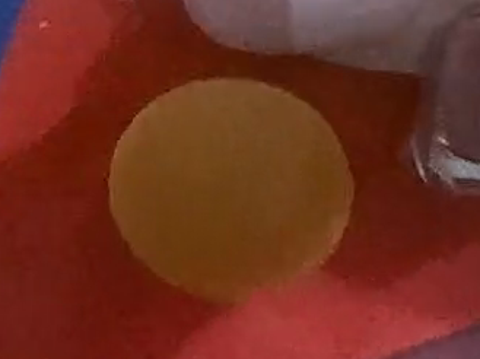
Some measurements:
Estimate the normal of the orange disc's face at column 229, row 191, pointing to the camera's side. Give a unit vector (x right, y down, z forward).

x=0.07, y=0.03, z=-1.00

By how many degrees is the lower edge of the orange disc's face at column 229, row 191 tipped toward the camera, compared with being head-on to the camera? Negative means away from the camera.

-3

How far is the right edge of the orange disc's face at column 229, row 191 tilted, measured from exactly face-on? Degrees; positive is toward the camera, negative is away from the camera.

-4

